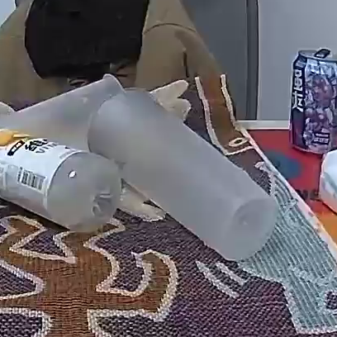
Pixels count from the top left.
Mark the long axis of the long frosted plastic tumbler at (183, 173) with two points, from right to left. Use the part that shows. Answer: (261, 247) and (102, 103)
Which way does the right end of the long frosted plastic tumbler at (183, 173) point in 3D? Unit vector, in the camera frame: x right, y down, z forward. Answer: [0.57, 0.50, -0.65]
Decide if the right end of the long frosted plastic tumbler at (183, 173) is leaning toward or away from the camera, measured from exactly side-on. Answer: Toward the camera
